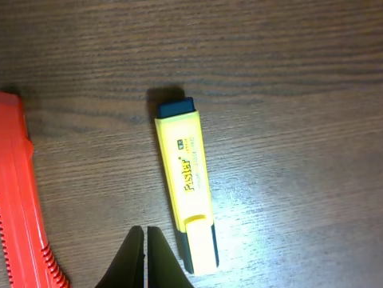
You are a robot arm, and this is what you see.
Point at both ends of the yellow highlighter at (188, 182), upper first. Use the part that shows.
(173, 100) and (204, 274)

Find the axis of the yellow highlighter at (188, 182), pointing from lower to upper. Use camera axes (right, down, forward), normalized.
[-0.16, -0.94, -0.30]

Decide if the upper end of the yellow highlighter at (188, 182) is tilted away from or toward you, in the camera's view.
Toward

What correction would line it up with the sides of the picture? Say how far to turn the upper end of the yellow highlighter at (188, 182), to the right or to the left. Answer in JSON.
{"turn": "right", "degrees": 10}

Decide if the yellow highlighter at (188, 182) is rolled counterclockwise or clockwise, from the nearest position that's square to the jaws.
CCW

